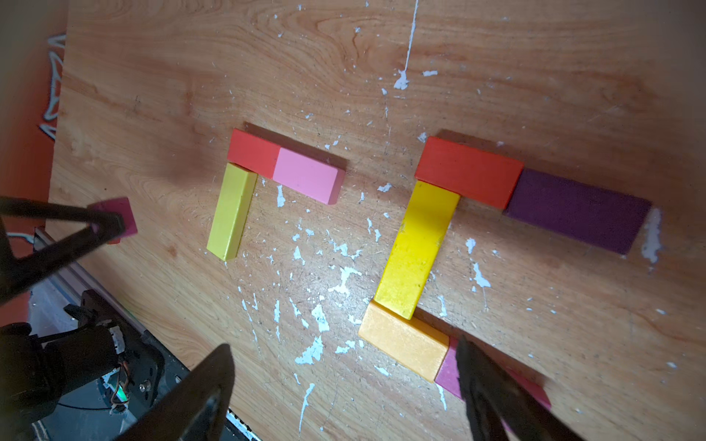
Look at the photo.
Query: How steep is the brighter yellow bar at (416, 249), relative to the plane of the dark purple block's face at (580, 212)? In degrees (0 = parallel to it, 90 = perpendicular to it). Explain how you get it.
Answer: Ends: lower (393, 312); upper (438, 186)
Axis, upper to lower (right, down, forward): (-0.31, 0.94, 0.16)
Other normal: (-0.37, 0.07, -0.93)
Result: 2°.
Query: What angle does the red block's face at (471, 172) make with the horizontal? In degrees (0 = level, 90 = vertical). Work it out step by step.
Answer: Normal (right, down, forward): (-0.37, 0.04, -0.93)
Up: (-0.37, 0.05, -0.93)
Result: 0°.
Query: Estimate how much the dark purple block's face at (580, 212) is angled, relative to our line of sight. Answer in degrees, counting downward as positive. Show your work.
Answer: Normal (right, down, forward): (-0.37, 0.07, -0.93)
Result: 3
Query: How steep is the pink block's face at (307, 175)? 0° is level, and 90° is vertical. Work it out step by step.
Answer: Normal (right, down, forward): (-0.38, 0.07, -0.92)
Up: (-0.37, 0.05, -0.93)
Result: 2°.
